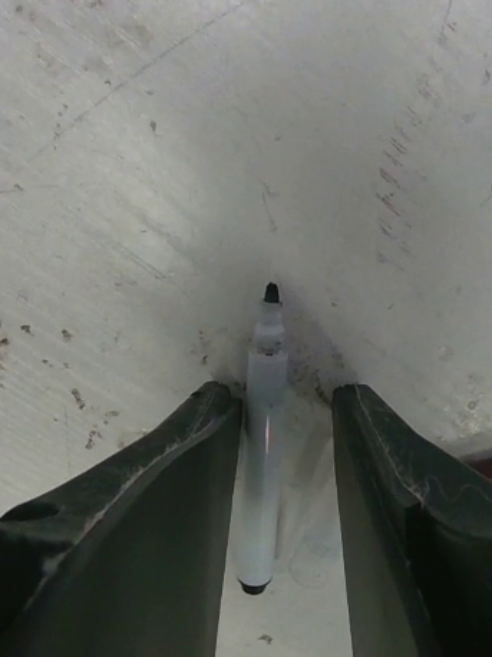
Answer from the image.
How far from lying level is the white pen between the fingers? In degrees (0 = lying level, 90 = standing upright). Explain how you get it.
Ends: upper (x=271, y=283); lower (x=255, y=594)
Axis, lower to upper (right, down, forward): (0.03, -0.90, -0.43)
Up: (-0.09, 0.42, -0.90)
Result: 1 degree
